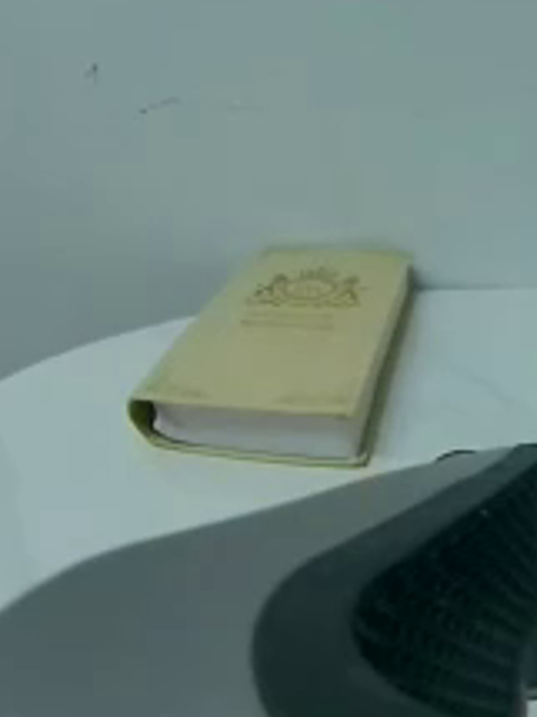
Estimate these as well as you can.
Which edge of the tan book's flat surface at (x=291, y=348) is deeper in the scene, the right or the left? Left
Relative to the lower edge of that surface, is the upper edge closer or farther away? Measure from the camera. Farther away
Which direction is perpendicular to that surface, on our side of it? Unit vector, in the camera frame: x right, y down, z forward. x=-0.23, y=-0.79, z=-0.57
